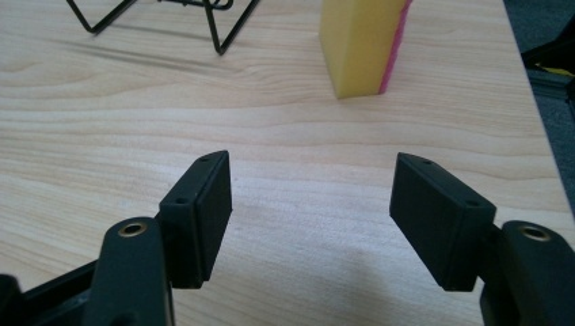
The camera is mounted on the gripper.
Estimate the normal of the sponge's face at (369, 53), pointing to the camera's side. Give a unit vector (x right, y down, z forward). x=0.08, y=0.83, z=-0.56
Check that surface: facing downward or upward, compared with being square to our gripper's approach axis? Downward
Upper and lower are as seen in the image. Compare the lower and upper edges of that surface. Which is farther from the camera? The lower edge
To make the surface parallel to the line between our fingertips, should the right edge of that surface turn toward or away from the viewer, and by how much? Turn it toward the viewer by 5°
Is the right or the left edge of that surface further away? The right edge
